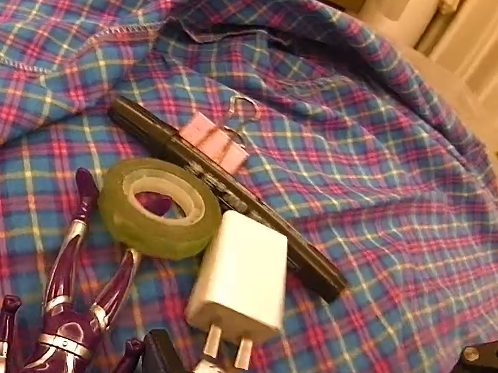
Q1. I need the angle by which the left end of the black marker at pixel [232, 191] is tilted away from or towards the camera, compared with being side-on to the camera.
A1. 6° away from the camera

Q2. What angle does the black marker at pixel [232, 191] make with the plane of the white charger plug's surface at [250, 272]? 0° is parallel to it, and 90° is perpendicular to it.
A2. 4°

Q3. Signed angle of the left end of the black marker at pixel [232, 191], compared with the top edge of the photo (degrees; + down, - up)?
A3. -39

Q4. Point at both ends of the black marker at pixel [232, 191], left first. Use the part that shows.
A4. [111, 103] and [343, 290]

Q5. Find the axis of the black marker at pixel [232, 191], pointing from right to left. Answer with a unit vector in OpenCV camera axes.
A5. (-0.79, -0.61, 0.07)

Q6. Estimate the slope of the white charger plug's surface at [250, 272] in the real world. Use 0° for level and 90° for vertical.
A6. 5°

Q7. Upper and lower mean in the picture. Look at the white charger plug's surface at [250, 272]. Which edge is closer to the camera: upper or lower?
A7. The lower edge

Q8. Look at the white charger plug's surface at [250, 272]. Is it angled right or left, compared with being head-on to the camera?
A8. Right

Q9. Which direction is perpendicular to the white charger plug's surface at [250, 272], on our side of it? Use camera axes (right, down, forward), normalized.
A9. (0.51, -0.61, -0.60)

